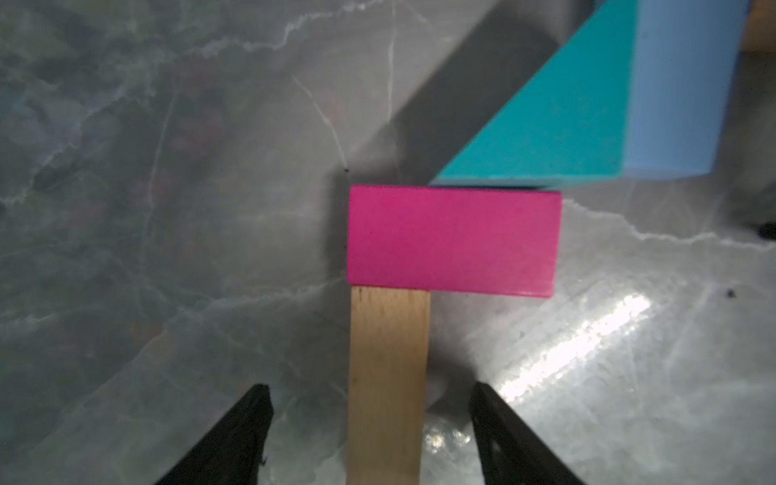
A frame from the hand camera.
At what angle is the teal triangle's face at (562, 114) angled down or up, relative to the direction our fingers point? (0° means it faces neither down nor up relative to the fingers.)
23° up
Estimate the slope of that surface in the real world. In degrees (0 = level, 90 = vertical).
2°
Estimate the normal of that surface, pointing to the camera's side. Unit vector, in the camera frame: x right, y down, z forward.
(-0.08, 0.06, -1.00)
